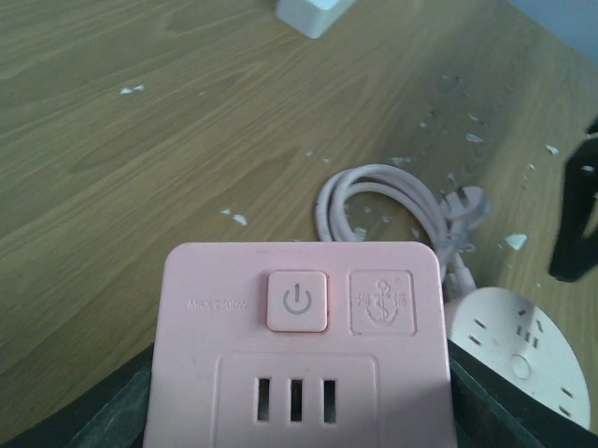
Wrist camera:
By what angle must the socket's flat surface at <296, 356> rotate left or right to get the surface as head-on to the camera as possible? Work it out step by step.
Normal (right, down, forward): (-0.06, -0.33, -0.94)
Result: turn it right by 4 deg
